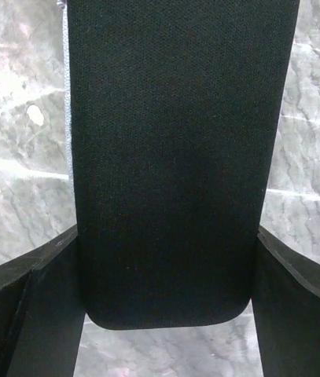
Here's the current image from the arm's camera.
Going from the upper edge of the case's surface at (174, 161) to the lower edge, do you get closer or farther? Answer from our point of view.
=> farther
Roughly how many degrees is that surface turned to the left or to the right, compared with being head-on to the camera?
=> 5° right
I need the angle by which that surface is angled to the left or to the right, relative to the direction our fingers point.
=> 8° right
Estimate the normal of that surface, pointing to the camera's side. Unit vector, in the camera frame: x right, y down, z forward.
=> x=0.05, y=0.34, z=-0.94
